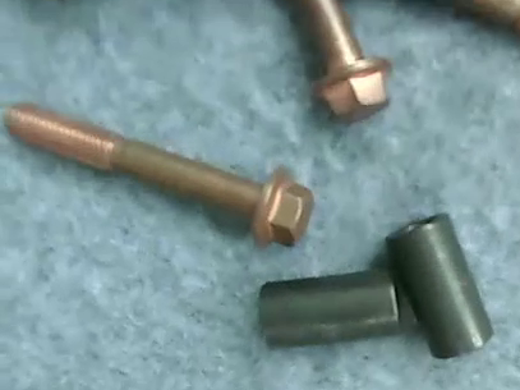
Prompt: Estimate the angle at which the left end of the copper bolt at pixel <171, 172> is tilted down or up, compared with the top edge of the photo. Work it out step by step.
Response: Ends: left <5, 115>; right <309, 219>
Result: 19 degrees up

